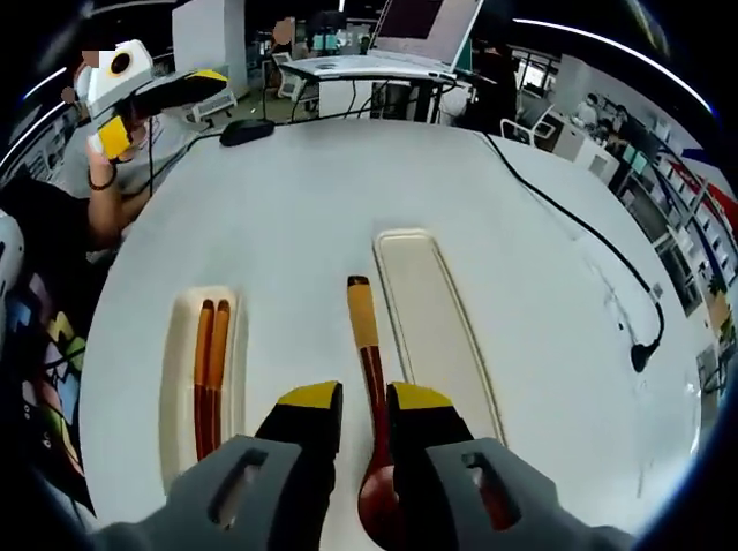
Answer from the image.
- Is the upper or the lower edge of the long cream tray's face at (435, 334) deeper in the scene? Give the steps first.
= Normal (right, down, forward): x=0.08, y=-0.59, z=-0.81
Result: upper
